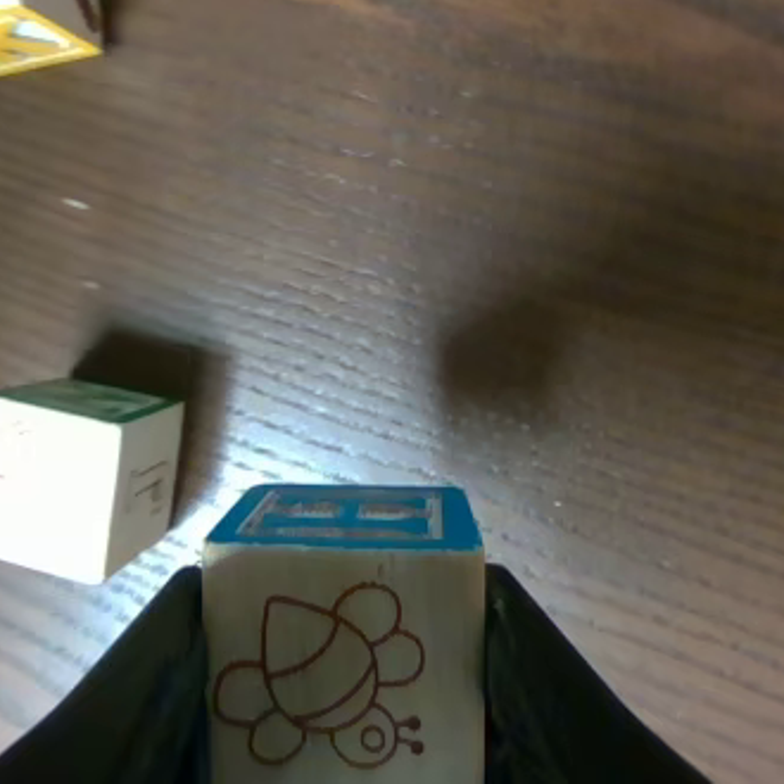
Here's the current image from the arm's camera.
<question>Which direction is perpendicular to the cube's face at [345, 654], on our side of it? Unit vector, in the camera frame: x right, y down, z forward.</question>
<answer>x=-0.02, y=0.08, z=-1.00</answer>
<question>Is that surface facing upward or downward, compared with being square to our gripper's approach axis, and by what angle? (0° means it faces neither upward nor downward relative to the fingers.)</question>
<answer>upward by 23°</answer>
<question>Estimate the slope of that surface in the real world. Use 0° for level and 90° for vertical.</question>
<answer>9°</answer>
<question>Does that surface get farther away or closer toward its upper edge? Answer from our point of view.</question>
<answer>closer</answer>
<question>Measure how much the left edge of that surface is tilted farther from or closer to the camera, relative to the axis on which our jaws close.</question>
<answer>farther from the camera by 5°</answer>
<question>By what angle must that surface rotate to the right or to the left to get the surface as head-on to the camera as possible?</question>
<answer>turn it to the right by 5°</answer>
